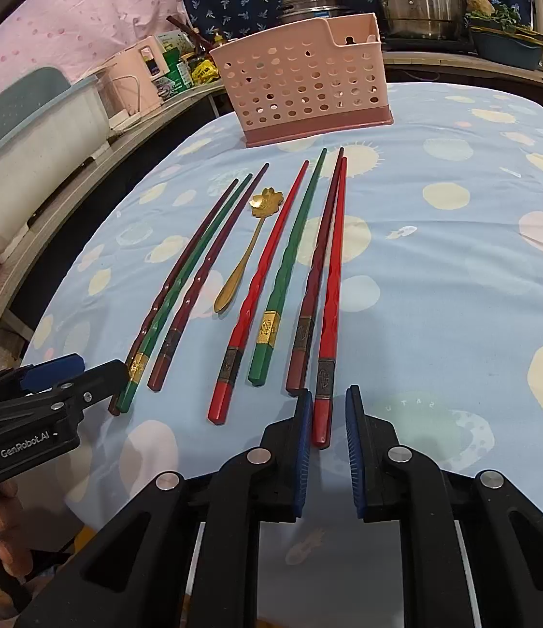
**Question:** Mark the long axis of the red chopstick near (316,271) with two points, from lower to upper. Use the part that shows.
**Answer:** (293,395) and (342,148)

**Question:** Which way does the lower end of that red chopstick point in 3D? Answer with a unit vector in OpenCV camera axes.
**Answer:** x=-0.22, y=0.82, z=-0.52

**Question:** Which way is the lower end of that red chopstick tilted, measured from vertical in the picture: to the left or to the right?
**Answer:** To the left.

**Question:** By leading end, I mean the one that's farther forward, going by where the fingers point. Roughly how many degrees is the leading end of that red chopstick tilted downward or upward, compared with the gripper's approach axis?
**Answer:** Upward by 43°.

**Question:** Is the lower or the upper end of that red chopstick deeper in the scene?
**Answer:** The upper end.

